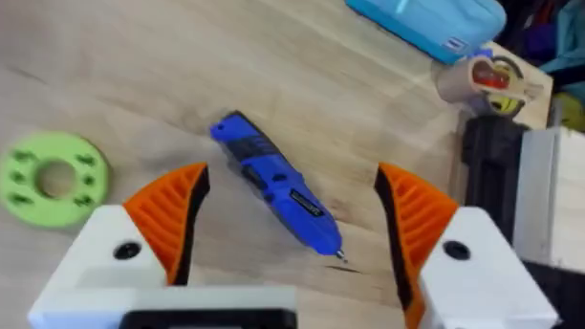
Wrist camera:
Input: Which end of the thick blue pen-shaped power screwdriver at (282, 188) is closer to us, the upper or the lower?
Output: upper
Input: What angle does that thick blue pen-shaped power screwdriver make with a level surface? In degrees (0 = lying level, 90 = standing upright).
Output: 2 degrees
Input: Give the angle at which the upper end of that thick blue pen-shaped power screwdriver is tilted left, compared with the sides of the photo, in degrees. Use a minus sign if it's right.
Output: 39
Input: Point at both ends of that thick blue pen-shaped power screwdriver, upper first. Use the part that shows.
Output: (224, 117) and (344, 263)
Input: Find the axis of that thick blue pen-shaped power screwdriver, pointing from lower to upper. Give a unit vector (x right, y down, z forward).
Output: [-0.61, -0.76, -0.21]
